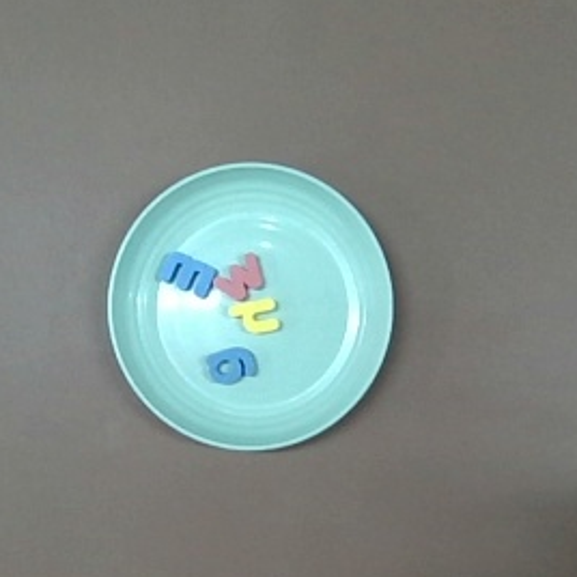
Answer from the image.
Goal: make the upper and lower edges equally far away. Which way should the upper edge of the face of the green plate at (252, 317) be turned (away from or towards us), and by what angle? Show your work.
Normal (right, down, forward): x=-0.02, y=-0.10, z=-1.00
Result: turn it towards us by 4 deg
